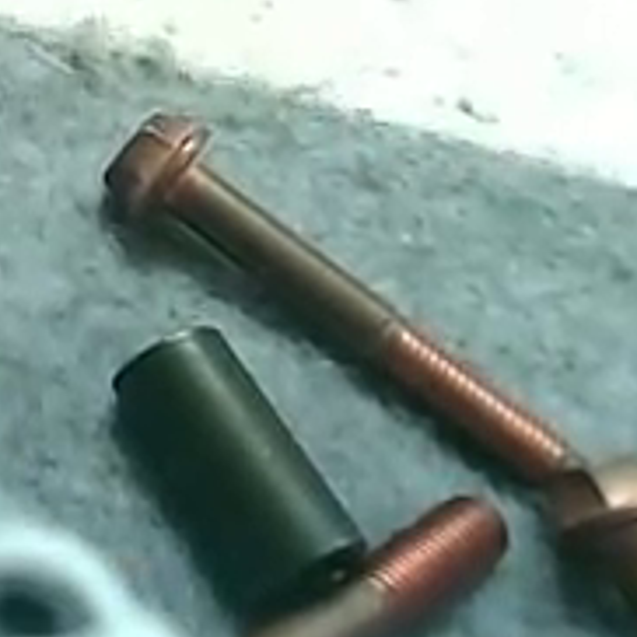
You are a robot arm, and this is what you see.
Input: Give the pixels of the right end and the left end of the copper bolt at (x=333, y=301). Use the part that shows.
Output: (x=567, y=477) and (x=126, y=145)
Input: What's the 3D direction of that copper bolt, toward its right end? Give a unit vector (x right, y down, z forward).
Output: x=0.78, y=0.62, z=0.11
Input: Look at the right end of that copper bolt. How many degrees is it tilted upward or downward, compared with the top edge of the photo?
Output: down by 37°
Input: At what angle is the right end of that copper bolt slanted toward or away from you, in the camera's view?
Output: away by 6°
